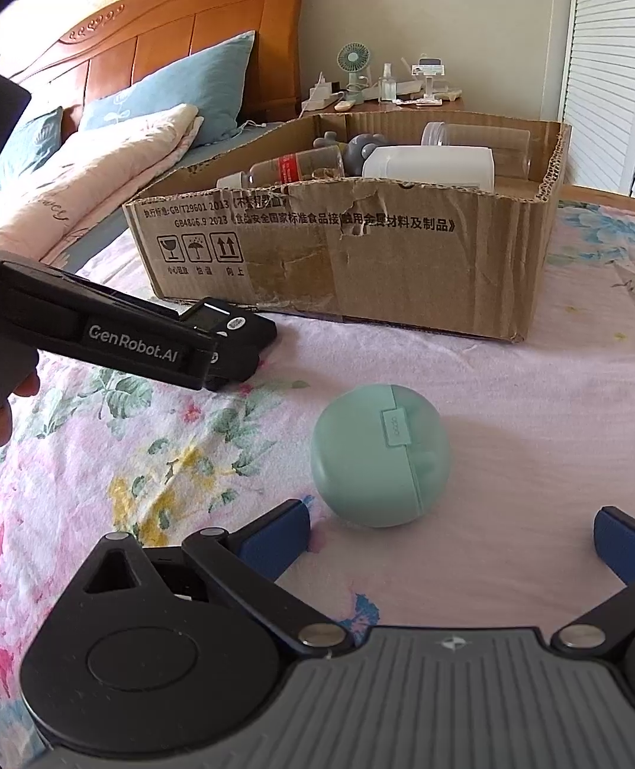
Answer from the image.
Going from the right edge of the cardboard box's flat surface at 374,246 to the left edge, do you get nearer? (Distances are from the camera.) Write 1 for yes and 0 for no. 0
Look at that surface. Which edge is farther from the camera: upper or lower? lower
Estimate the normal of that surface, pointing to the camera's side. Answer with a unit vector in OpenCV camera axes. [-0.43, 0.68, -0.59]
